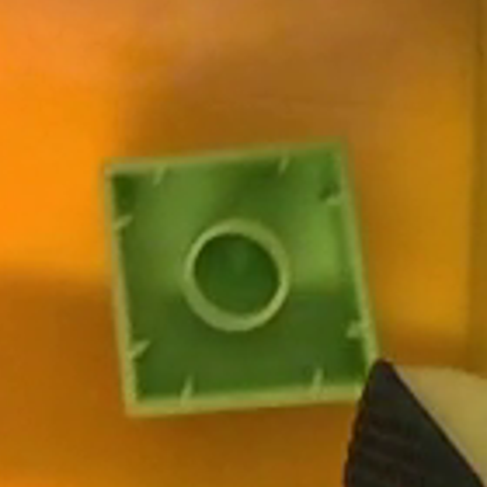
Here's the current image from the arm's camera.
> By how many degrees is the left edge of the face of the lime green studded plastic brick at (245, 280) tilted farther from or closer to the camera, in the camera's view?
Closer to the camera by 4°.
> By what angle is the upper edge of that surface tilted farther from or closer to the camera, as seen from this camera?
Closer to the camera by 2°.
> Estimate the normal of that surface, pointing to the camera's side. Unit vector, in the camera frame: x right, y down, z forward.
x=0.07, y=0.01, z=-1.00
